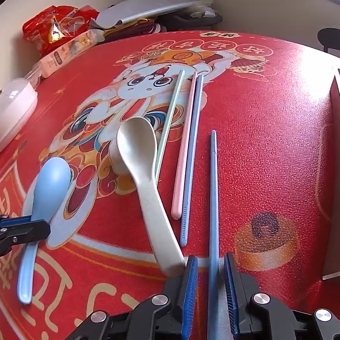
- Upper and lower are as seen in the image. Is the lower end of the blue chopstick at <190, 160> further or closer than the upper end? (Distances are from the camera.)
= closer
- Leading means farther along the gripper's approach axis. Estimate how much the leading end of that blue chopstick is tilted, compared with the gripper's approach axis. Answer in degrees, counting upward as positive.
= 52
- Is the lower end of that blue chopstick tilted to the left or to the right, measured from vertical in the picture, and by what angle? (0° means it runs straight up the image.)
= left by 6°
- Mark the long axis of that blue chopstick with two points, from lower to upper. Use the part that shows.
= <183, 246> and <200, 74>
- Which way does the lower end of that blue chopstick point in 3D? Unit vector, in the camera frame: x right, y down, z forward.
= (-0.12, 0.81, -0.58)
